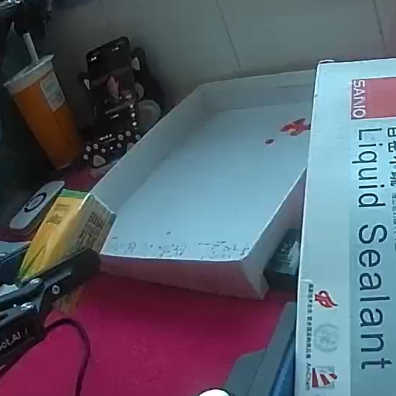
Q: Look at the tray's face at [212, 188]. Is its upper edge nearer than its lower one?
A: no
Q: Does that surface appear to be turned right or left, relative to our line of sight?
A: left
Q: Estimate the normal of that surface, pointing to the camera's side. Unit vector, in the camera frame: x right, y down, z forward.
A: x=-0.42, y=-0.76, z=-0.49
